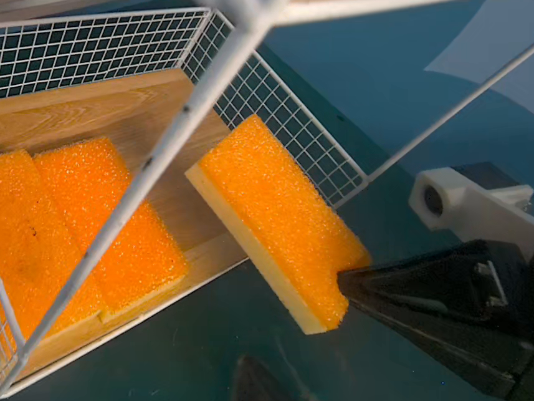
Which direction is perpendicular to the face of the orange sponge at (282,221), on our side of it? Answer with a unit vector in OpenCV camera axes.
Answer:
x=0.62, y=-0.37, z=-0.69
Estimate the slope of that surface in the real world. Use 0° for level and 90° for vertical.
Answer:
11°
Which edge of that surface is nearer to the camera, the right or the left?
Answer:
left
